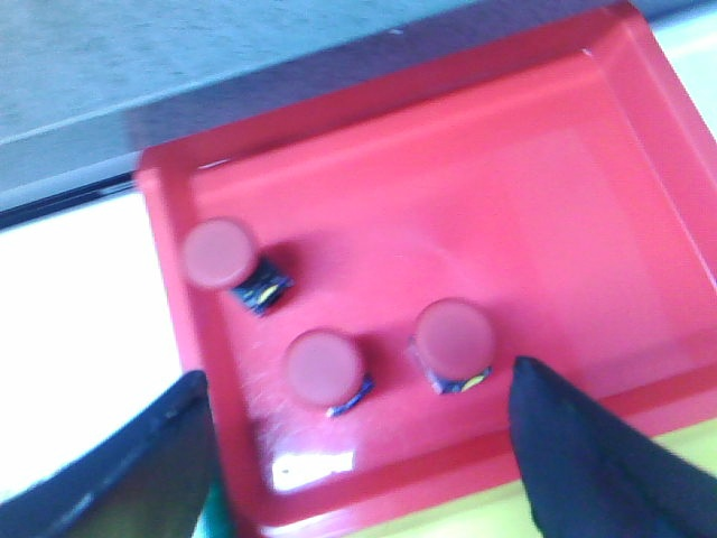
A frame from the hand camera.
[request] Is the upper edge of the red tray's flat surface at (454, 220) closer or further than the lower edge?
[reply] further
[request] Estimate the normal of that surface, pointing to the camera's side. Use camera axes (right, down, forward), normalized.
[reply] x=-0.08, y=-0.25, z=-0.96
